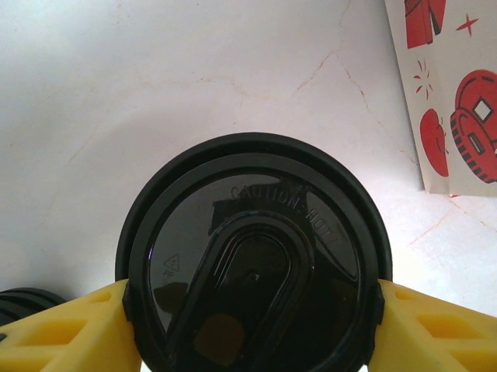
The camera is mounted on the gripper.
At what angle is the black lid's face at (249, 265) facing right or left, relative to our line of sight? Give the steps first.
Normal (right, down, forward): (-0.02, -0.13, -0.99)
Result: left by 1 degree

